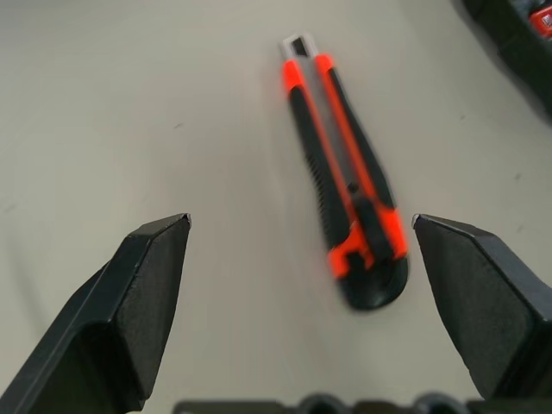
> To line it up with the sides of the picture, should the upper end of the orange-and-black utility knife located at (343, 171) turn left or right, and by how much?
Turn it right by 18 deg.
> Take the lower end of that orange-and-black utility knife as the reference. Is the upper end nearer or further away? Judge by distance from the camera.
Further away.
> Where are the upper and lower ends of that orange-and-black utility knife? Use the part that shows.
(297, 34) and (386, 305)
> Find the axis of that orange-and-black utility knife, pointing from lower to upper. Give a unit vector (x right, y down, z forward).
[-0.23, -0.92, 0.31]
